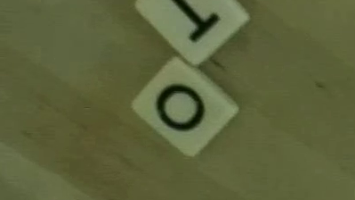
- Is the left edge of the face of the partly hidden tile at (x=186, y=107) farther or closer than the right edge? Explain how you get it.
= Normal (right, down, forward): x=-0.45, y=0.20, z=-0.87
Result: farther
